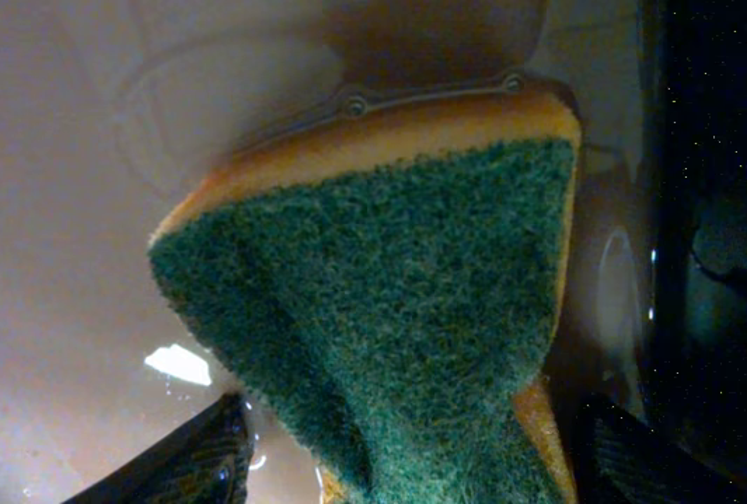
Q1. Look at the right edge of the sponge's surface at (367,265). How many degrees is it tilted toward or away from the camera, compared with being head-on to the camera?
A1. 5° toward the camera

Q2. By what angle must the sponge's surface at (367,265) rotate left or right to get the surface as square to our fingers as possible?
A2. Turn it 1° left

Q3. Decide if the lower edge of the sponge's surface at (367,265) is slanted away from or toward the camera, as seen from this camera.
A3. Away from the camera

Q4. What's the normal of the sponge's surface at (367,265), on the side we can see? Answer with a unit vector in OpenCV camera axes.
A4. x=-0.07, y=0.40, z=-0.92

